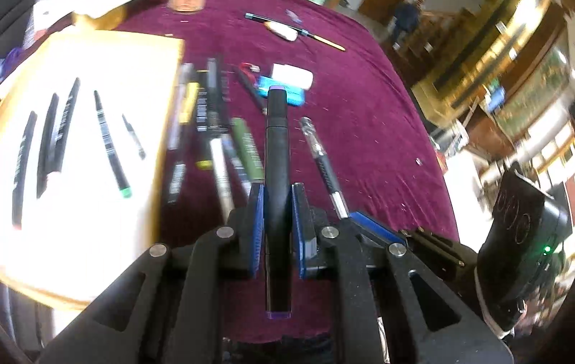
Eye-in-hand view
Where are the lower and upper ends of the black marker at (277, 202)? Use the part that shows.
(279, 316) and (276, 86)

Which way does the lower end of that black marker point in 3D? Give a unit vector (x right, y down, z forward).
x=0.03, y=0.97, z=-0.24

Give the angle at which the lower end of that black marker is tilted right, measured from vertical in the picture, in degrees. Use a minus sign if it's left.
1

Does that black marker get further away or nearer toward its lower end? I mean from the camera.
Nearer

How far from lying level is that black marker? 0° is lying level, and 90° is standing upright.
12 degrees

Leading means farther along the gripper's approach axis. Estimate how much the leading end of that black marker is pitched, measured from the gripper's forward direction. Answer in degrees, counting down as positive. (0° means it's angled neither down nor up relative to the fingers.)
-48

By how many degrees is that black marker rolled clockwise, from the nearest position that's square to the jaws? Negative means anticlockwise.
-1

